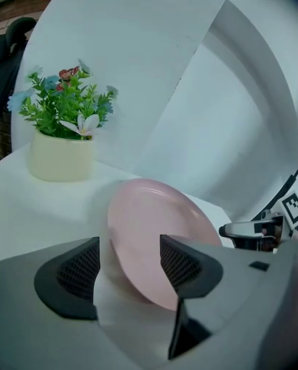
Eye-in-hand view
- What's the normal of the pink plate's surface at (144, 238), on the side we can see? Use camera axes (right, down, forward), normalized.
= [0.49, -0.72, -0.49]
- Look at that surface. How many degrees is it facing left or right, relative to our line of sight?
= Right by 32 degrees.
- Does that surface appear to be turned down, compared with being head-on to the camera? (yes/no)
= No.
